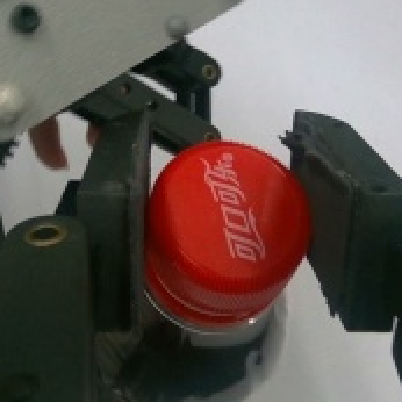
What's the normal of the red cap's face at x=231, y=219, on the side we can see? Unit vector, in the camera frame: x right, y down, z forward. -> x=0.22, y=-0.41, z=-0.89
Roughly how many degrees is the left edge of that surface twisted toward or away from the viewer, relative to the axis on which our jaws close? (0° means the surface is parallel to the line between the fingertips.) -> Toward the viewer by 10°.
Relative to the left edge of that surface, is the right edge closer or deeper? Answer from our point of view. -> Deeper.
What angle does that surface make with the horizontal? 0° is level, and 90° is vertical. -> 5°.
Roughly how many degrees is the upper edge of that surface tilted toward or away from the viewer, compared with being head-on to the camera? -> Away from the viewer by 23°.
